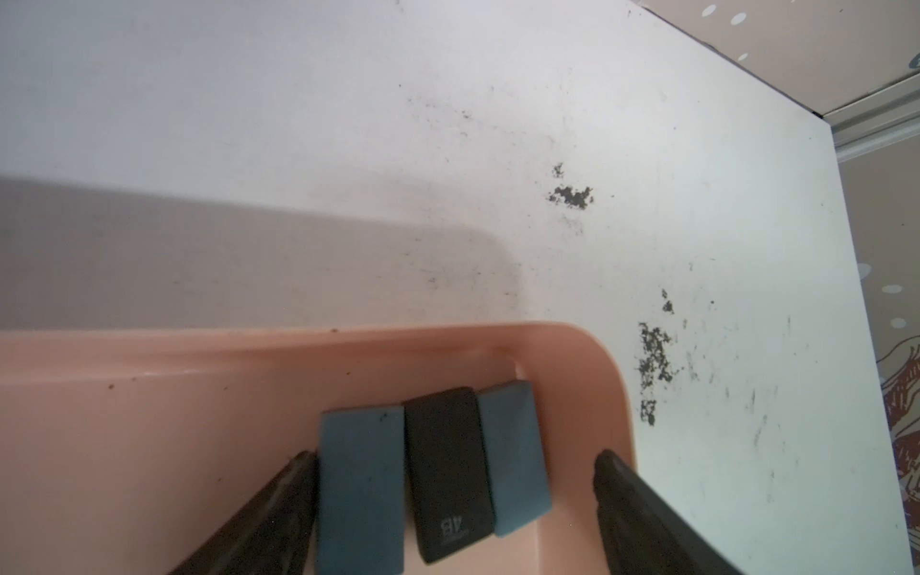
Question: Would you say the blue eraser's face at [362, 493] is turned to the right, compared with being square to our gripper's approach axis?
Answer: yep

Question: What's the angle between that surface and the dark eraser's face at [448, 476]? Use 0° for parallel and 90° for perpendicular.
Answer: 2°

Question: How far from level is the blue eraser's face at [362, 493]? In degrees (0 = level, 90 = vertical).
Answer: 3°

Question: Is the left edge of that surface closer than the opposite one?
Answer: yep

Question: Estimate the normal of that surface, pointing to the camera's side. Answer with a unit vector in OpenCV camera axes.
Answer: [0.40, -0.20, -0.90]

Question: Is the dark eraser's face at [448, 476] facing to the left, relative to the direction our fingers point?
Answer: nope

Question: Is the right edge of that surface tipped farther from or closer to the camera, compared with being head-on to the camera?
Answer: farther

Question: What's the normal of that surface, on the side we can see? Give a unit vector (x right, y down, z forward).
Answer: [0.42, -0.16, -0.89]

